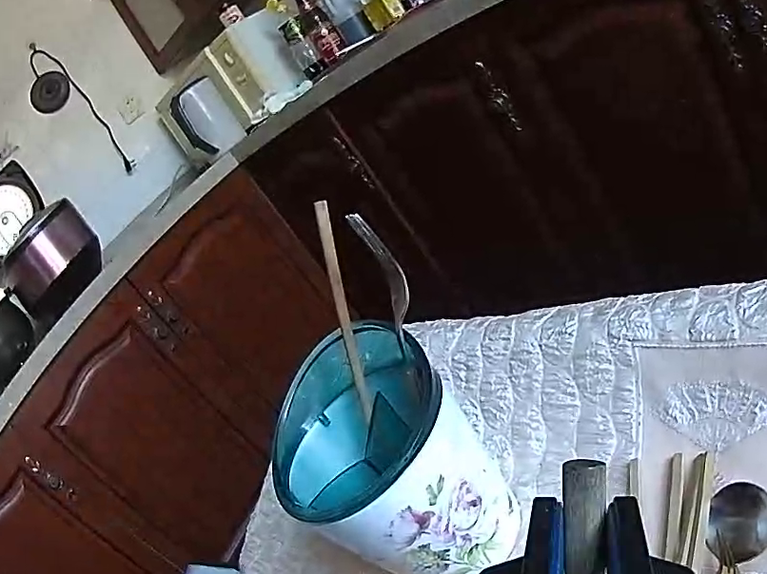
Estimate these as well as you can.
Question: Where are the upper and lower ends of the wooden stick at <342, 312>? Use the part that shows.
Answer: <319, 200> and <371, 424>

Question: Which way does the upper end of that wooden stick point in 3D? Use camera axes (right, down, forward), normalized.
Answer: (-0.23, -0.97, 0.02)

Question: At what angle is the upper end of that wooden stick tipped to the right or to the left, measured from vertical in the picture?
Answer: to the left by 13 degrees

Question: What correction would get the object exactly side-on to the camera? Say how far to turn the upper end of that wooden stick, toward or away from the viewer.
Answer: 0 degrees

